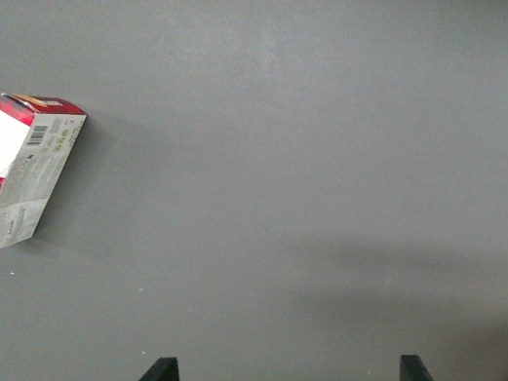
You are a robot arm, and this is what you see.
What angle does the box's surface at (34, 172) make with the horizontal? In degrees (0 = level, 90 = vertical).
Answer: 90 degrees
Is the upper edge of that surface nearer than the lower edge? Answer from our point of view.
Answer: yes
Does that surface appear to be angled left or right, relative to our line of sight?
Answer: right
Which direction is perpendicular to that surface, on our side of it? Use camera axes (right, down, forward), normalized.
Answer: (0.84, 0.54, -0.08)
